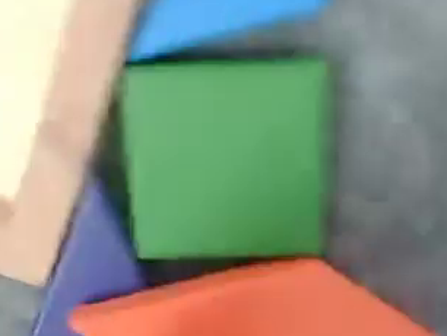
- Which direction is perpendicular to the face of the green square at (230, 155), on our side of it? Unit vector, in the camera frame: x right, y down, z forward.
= x=-0.02, y=0.34, z=-0.94
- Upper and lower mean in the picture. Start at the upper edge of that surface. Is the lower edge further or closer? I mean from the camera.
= further
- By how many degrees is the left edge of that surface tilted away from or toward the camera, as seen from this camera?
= 0 deg
